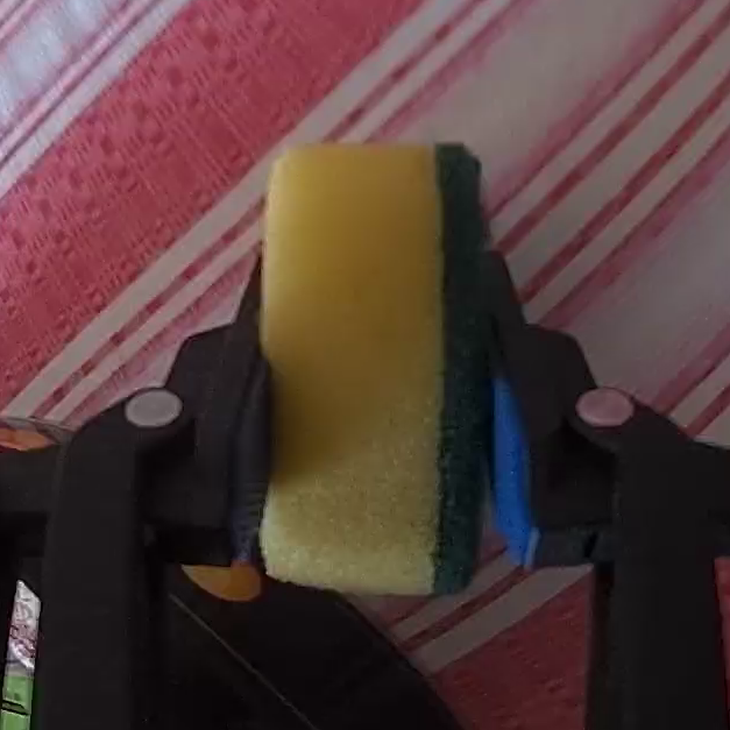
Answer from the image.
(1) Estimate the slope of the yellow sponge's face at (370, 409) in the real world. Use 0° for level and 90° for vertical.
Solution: 14°
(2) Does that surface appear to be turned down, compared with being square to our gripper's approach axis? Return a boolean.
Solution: False
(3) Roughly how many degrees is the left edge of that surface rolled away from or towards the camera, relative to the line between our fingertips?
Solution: Away from the camera by 6°
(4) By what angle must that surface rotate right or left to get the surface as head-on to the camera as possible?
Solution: Turn it right by 5°
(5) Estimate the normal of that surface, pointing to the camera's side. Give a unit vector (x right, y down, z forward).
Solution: [-0.10, -0.03, -0.99]
